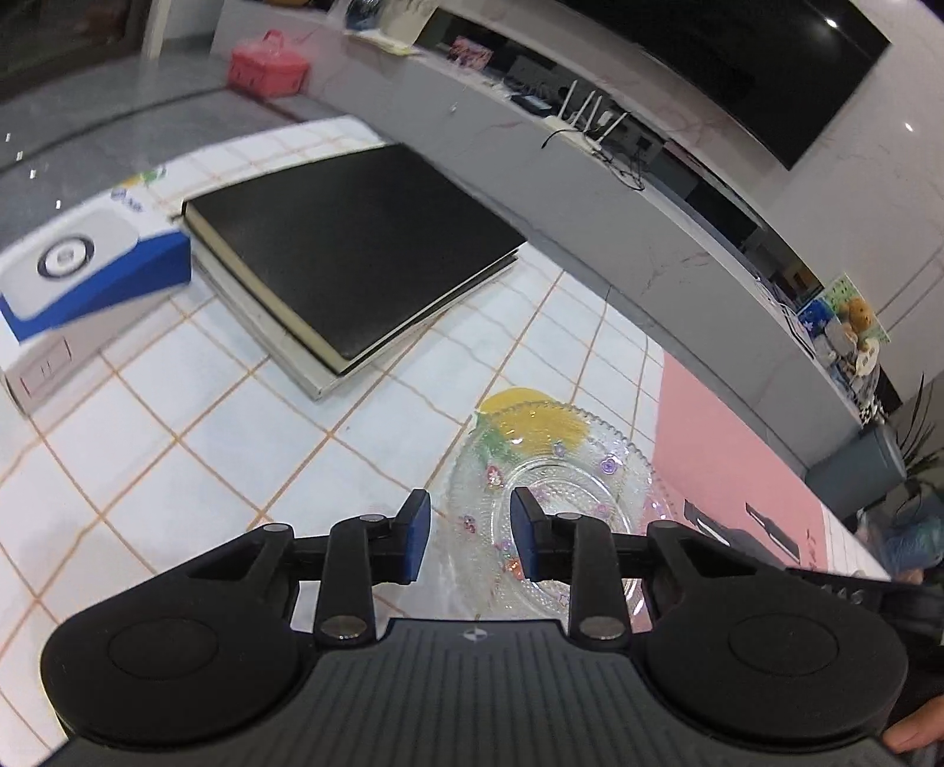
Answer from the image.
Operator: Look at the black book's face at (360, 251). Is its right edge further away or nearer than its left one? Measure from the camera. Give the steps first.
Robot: Normal (right, down, forward): (0.47, -0.52, -0.71)
Result: Further away
